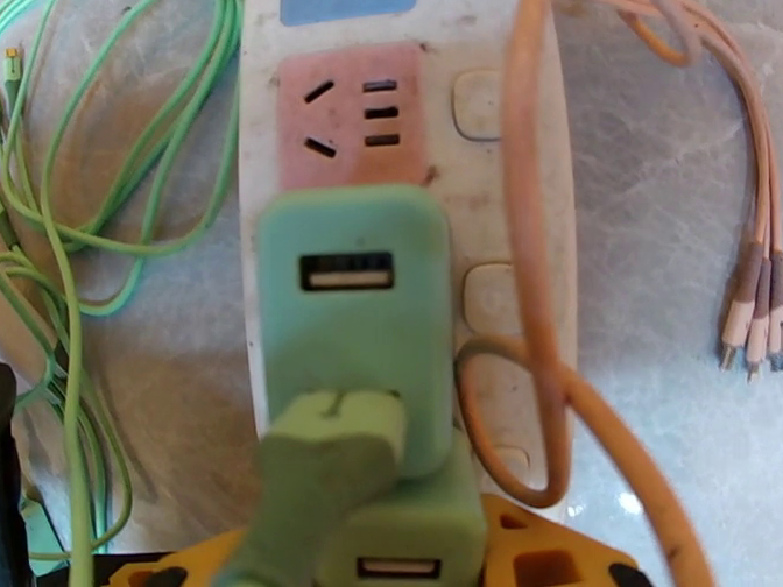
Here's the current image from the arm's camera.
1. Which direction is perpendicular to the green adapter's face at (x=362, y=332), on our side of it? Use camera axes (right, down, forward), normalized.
x=0.07, y=0.04, z=-1.00
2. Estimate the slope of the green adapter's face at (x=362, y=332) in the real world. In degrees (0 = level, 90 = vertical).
13 degrees
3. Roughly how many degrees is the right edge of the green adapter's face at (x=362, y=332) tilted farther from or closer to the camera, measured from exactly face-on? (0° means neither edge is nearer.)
farther from the camera by 1 degree
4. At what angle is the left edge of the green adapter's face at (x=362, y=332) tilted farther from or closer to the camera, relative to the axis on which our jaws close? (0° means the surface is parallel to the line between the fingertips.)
closer to the camera by 5 degrees
